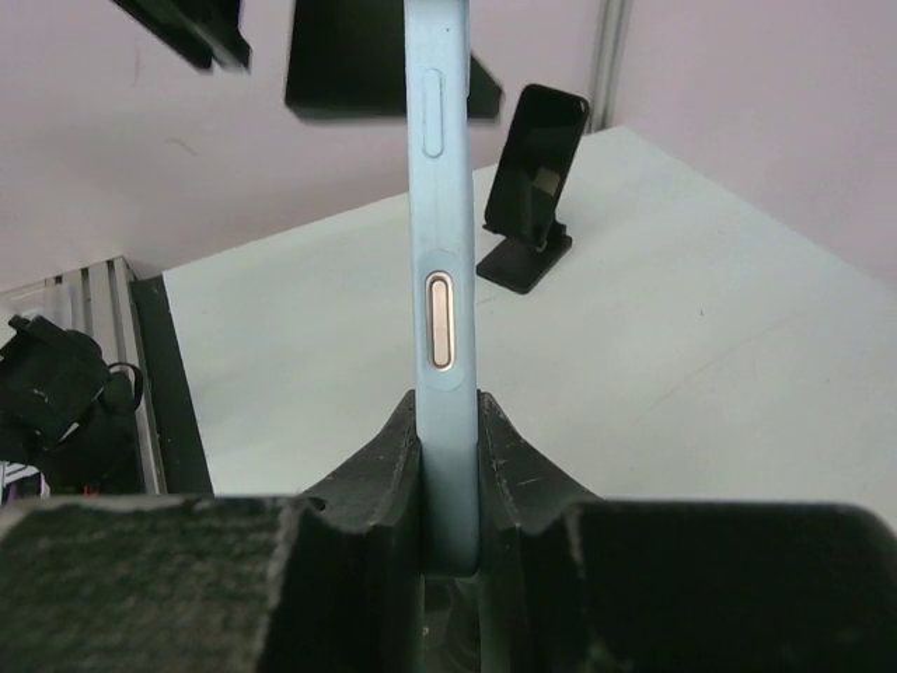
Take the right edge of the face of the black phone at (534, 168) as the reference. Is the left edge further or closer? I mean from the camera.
Further
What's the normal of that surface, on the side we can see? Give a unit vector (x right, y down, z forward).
[-0.59, 0.22, -0.78]
